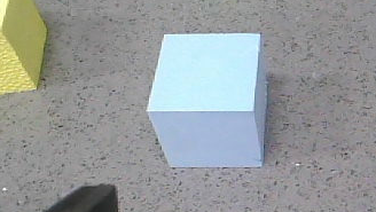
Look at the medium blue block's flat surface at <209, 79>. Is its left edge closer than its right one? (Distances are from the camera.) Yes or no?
No.

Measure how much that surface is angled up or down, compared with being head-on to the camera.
Up by 40 deg.

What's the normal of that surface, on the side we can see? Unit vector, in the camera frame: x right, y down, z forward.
x=-0.18, y=-0.60, z=-0.78

